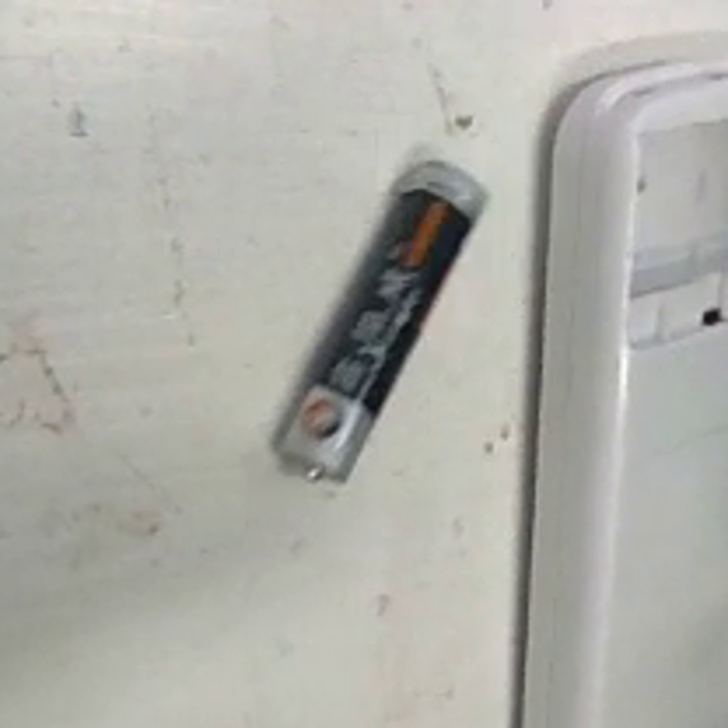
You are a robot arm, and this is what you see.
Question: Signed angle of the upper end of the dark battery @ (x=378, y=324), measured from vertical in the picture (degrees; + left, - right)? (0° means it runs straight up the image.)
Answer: -26

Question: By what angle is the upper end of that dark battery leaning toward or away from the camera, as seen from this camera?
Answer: 8 deg away from the camera.

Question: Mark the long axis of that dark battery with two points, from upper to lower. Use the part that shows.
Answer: (x=455, y=167) and (x=305, y=473)

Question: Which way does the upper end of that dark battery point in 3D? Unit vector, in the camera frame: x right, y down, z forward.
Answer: [0.46, -0.88, 0.11]

